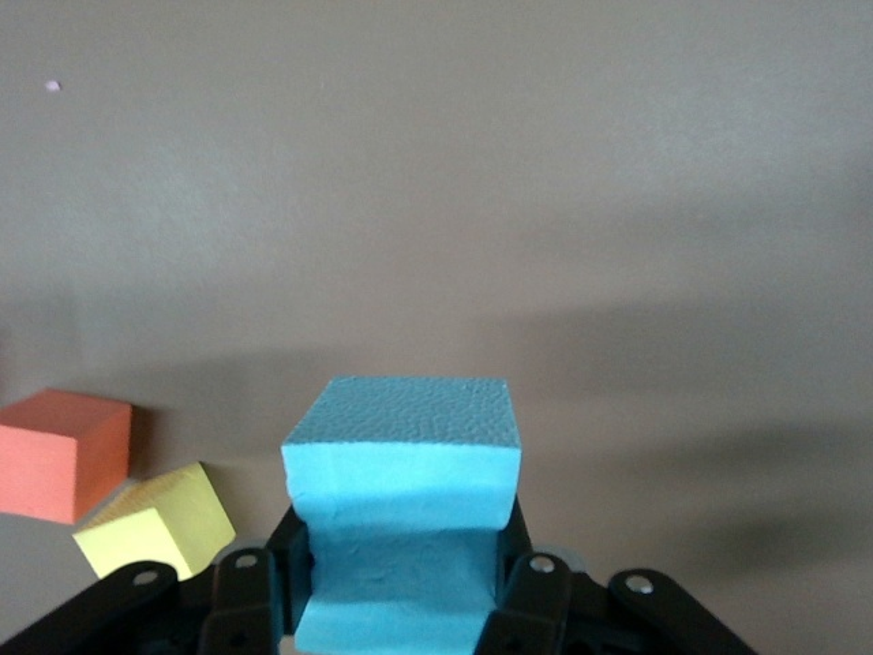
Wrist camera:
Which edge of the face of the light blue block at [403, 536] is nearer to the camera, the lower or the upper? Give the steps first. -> Normal (right, down, forward): (-0.04, 0.21, -0.98)
Result: upper
